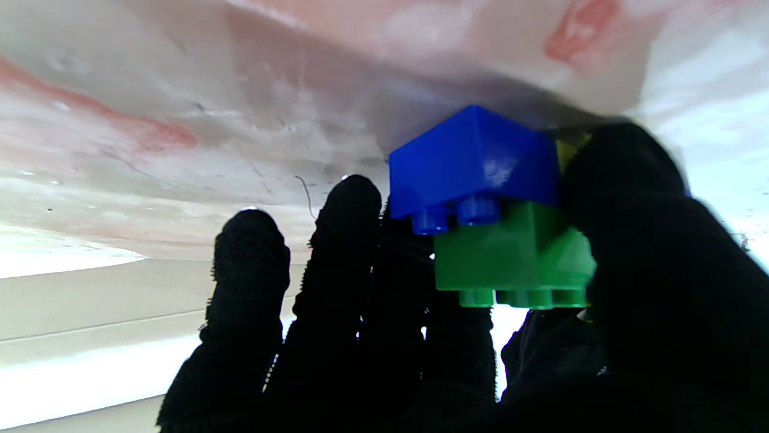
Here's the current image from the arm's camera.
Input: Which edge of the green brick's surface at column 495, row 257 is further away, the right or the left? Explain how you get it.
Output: Normal (right, down, forward): [-0.69, 0.01, -0.73]
Result: the left edge
